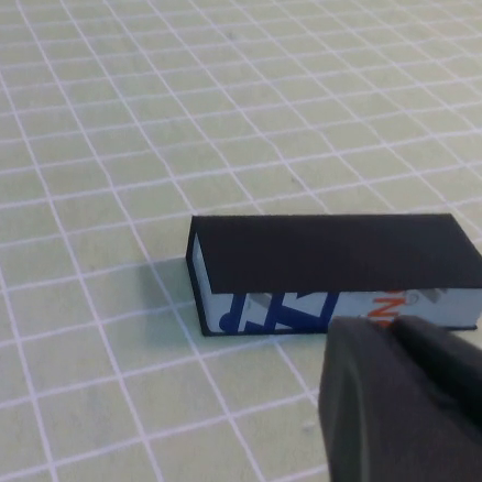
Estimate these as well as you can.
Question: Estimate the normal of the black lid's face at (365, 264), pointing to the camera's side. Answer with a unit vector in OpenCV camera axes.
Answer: [0.17, -0.65, -0.74]

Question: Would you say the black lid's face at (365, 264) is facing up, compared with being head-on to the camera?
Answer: yes

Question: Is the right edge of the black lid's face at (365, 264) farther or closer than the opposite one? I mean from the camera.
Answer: farther

